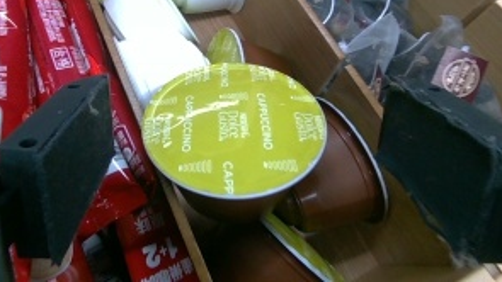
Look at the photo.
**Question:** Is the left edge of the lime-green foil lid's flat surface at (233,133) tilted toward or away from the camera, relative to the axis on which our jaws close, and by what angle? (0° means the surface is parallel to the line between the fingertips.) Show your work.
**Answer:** Normal (right, down, forward): (0.03, -0.63, -0.78)
Line between the fingertips: (1.00, -0.01, 0.10)
Result: Away by 2 degrees.

